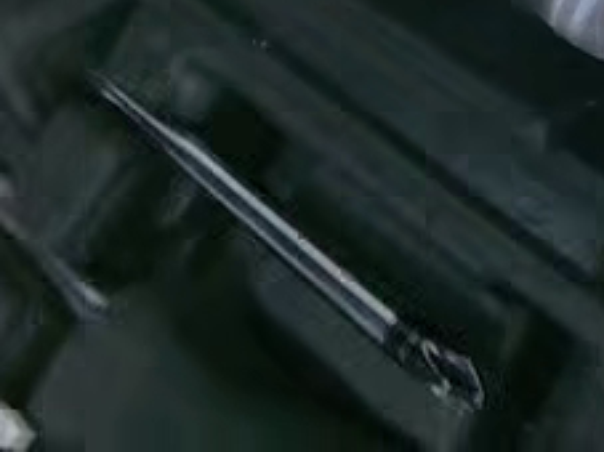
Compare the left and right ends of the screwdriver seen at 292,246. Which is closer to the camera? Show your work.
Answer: Ends: right 479,409; left 97,75
Axis, left to right (right, down, forward): x=0.58, y=0.53, z=-0.62
Result: The right end
